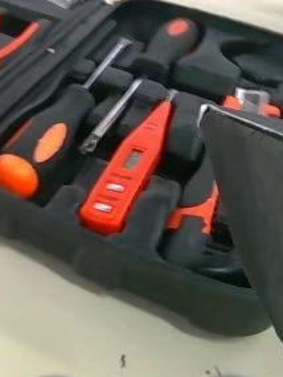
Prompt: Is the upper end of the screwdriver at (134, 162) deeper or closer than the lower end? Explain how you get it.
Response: Ends: upper (174, 91); lower (94, 232)
Axis, lower to upper (right, down, forward): (0.29, -0.56, 0.78)
Result: deeper

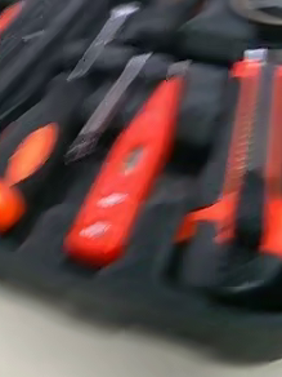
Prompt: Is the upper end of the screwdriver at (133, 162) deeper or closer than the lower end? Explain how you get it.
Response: Ends: upper (186, 60); lower (81, 263)
Axis, lower to upper (right, down, forward): (0.31, -0.65, 0.70)
Result: deeper

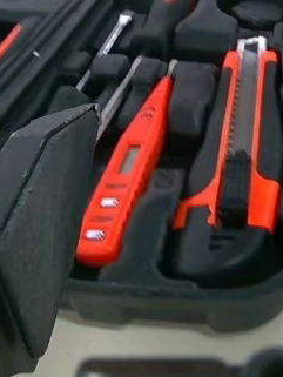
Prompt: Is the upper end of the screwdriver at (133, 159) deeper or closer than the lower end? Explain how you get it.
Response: Ends: upper (176, 61); lower (86, 265)
Axis, lower to upper (right, down, forward): (0.28, -0.73, 0.62)
Result: deeper

